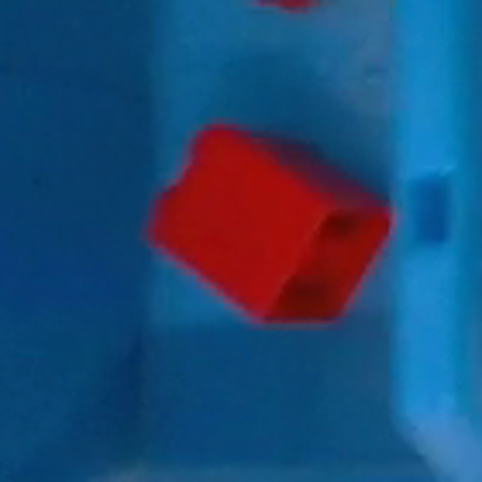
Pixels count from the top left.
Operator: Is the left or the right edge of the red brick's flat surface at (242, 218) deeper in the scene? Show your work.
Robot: Normal (right, down, forward): (-0.56, -0.06, -0.83)
Result: Left
